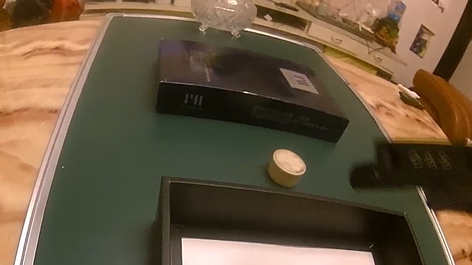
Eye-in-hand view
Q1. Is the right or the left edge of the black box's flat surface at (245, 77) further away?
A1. Right.

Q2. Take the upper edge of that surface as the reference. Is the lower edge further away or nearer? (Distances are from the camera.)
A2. Nearer.

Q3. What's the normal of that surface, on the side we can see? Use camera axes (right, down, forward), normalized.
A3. (0.28, -0.77, -0.58)

